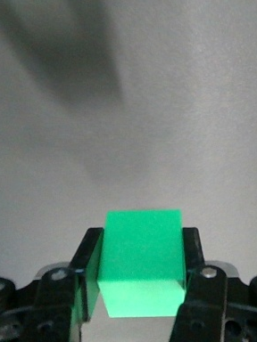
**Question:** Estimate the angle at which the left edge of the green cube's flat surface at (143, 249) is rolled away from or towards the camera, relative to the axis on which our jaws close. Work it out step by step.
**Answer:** Normal (right, down, forward): (-0.12, -0.74, -0.67)
Line between the fingertips: (0.99, -0.01, -0.11)
Result: Away by 2°

